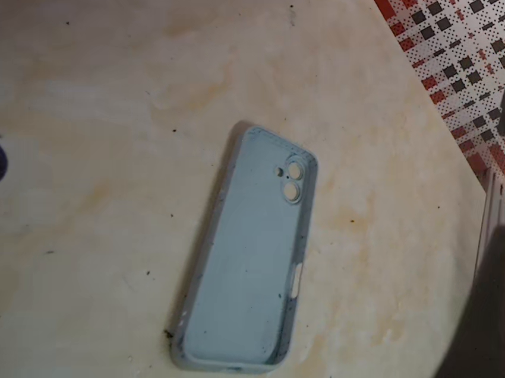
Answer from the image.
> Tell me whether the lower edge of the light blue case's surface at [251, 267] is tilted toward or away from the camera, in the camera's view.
toward
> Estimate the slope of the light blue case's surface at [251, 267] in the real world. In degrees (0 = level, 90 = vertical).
1°
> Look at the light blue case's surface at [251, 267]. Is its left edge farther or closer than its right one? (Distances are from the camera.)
closer
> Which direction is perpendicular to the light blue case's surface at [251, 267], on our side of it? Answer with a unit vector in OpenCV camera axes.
x=0.64, y=-0.30, z=-0.71
